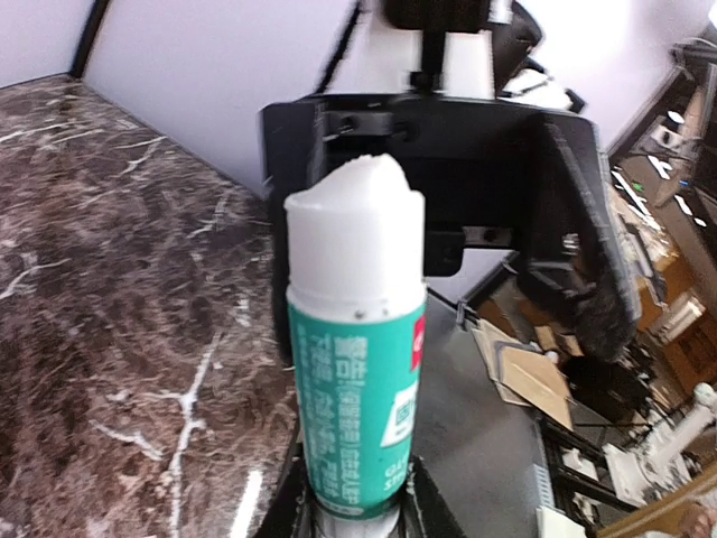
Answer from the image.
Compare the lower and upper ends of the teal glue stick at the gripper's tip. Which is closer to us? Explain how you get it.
Ends: upper column 355, row 156; lower column 358, row 535
Axis, lower to upper (right, down, forward): [-0.01, -0.95, -0.33]
Result: the upper end
